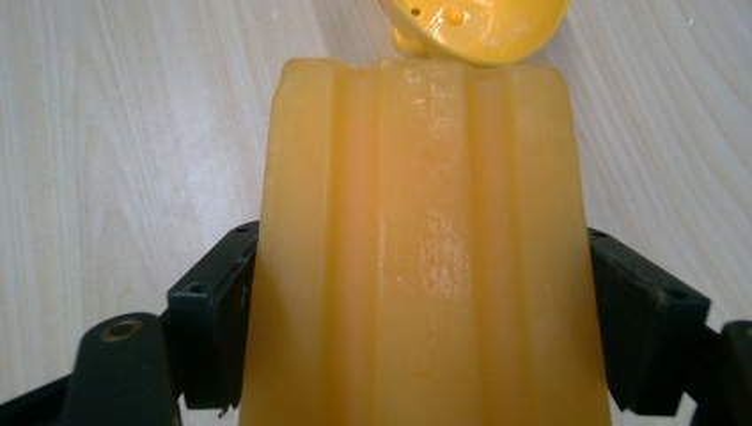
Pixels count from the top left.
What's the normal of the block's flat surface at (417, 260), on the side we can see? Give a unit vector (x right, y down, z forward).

x=0.00, y=-0.24, z=-0.97

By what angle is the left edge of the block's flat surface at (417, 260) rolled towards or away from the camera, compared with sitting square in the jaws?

1 deg away

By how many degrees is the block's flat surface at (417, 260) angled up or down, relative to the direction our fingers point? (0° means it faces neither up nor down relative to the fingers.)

32 deg up

